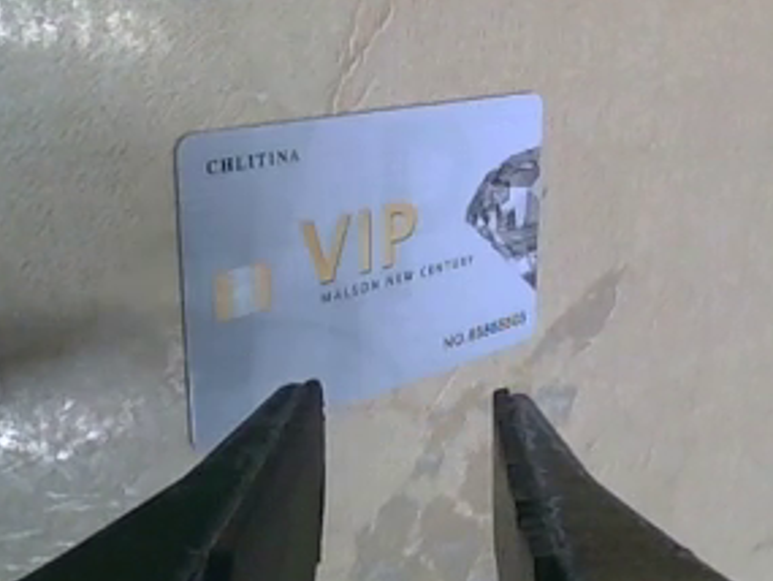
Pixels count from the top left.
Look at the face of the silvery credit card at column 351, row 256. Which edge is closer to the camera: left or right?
Left.
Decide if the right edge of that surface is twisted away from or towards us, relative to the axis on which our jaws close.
Away.
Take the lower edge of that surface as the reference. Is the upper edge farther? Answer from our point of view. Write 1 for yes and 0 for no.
0
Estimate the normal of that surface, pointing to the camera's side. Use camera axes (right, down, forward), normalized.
x=0.66, y=0.23, z=-0.72
